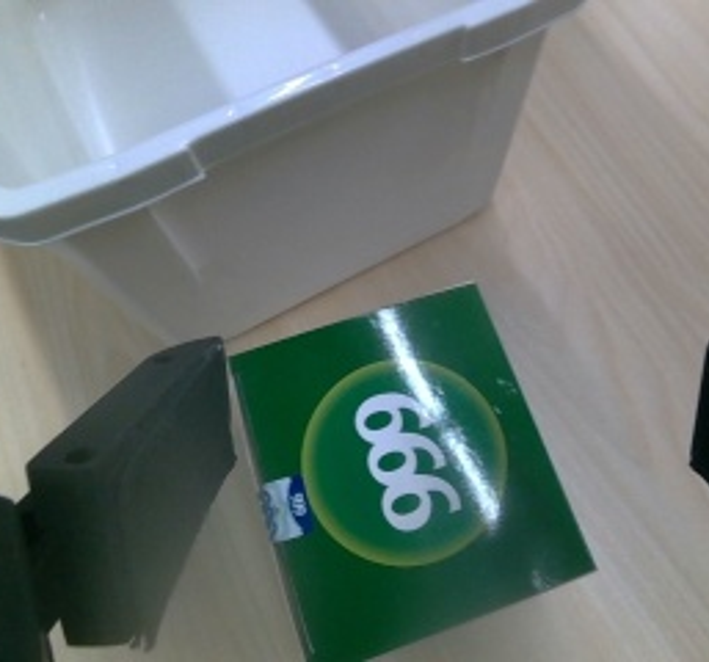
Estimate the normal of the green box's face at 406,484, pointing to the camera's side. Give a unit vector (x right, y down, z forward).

(-0.07, -0.35, -0.93)

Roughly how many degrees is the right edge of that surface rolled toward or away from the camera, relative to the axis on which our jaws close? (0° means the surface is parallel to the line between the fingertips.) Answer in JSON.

{"direction": "none", "degrees": 0}

